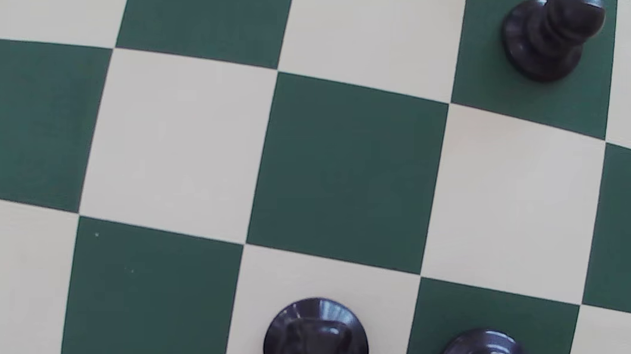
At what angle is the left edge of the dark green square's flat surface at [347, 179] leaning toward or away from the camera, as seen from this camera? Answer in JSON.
{"direction": "toward", "degrees": 3}
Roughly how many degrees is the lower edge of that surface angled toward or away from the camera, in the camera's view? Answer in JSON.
{"direction": "toward", "degrees": 4}
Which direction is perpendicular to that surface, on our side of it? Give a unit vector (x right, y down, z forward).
(0.02, -0.07, -1.00)
